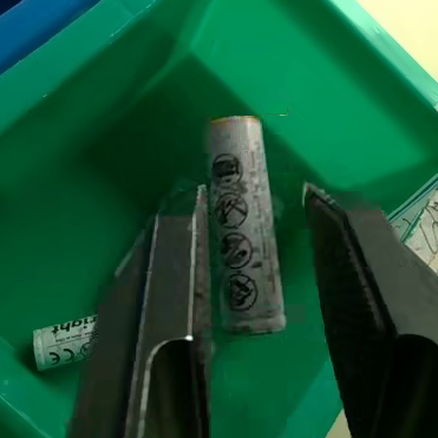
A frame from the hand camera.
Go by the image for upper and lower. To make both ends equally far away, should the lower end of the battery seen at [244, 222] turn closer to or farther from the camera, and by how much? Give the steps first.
Ends: lower [255, 334]; upper [233, 116]
Axis, upper to lower (right, down, forward): [0.09, 0.98, -0.20]
Result: Turn it 11 degrees farther from the camera.

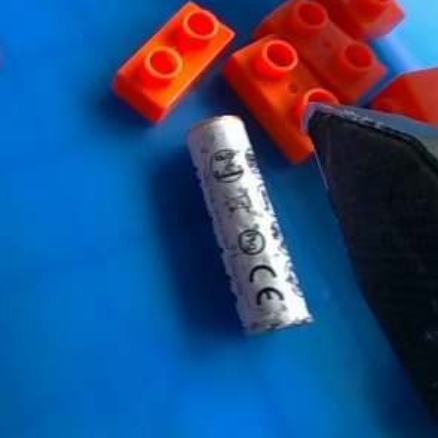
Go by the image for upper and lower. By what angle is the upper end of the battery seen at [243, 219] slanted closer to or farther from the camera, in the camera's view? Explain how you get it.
Ends: upper [210, 118]; lower [278, 329]
Axis, lower to upper (right, down, forward): [-0.25, -0.94, 0.24]
Result: 14 degrees farther.

